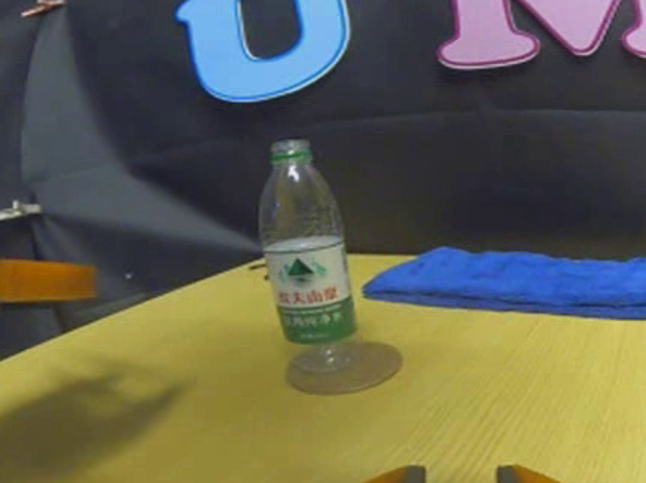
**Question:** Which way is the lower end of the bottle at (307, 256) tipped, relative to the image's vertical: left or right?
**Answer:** Right.

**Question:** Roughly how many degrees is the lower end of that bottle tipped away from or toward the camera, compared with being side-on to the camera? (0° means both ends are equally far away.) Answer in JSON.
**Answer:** {"direction": "away", "degrees": 7}

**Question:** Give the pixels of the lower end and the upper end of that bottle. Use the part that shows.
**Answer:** (333, 371) and (287, 139)

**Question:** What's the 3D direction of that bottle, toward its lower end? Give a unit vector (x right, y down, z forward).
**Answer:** (0.17, 0.98, 0.08)

